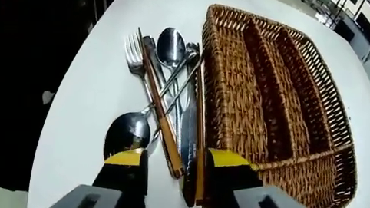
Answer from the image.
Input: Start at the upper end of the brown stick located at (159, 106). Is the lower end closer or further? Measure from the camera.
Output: Closer.
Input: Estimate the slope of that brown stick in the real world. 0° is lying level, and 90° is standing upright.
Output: 4 degrees.
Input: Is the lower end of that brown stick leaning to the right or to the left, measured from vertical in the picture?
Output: To the right.
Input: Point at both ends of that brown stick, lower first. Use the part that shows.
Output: (180, 177) and (140, 33)
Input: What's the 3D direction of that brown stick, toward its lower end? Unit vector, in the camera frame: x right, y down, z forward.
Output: (0.32, 0.83, -0.46)
